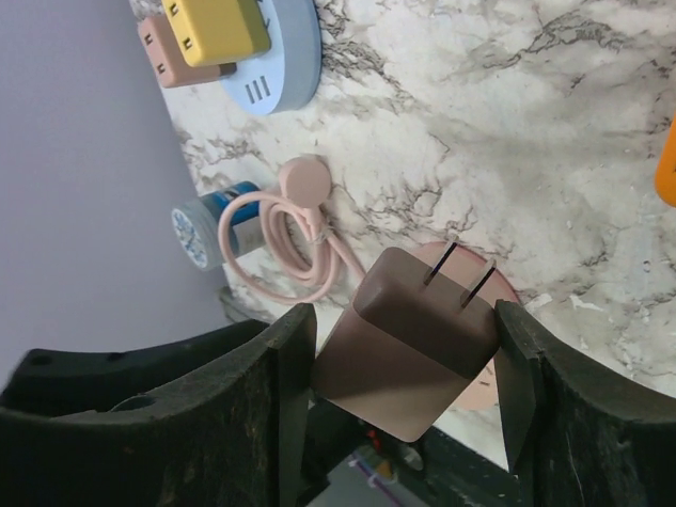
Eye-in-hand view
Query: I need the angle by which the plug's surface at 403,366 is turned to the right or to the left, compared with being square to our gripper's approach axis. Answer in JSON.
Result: {"direction": "left", "degrees": 5}
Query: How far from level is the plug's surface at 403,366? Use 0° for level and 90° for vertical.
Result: 39 degrees
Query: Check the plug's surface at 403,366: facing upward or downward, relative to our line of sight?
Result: down
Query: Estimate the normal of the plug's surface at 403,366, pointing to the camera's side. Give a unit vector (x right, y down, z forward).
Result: x=-0.24, y=0.35, z=-0.90
